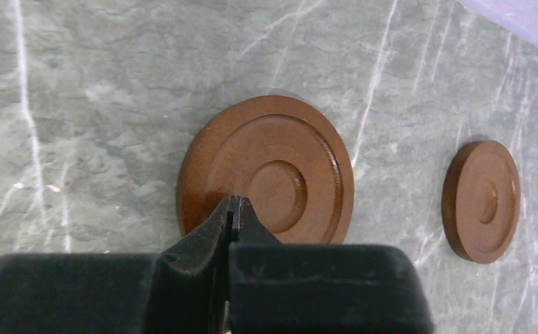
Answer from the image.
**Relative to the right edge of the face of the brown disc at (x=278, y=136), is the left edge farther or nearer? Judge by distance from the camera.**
nearer

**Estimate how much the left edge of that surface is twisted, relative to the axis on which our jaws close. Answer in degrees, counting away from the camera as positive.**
-27

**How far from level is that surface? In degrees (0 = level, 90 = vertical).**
1°

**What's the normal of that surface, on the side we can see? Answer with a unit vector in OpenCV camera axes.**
x=0.51, y=0.04, z=-0.86

